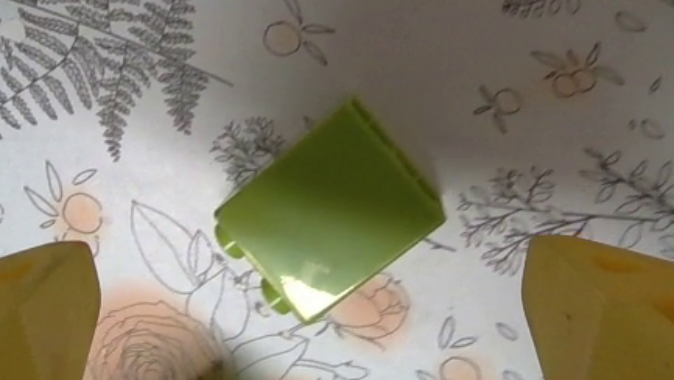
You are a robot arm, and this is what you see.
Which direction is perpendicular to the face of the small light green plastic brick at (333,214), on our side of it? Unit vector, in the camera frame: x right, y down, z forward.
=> (-0.08, 0.29, -0.95)
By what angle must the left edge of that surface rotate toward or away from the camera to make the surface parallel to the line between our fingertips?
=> Turn it toward the camera by 8 degrees
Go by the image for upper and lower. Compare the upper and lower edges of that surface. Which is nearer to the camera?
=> Upper
